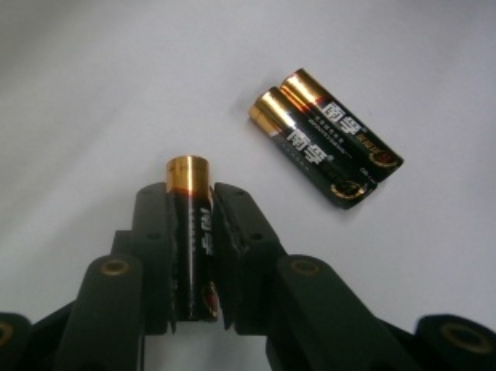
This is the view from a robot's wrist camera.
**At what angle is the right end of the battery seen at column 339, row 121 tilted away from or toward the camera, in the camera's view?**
Toward the camera by 3 deg

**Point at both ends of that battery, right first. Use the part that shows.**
column 392, row 172 and column 289, row 75

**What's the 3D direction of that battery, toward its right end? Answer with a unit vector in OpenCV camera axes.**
[0.67, 0.74, -0.08]

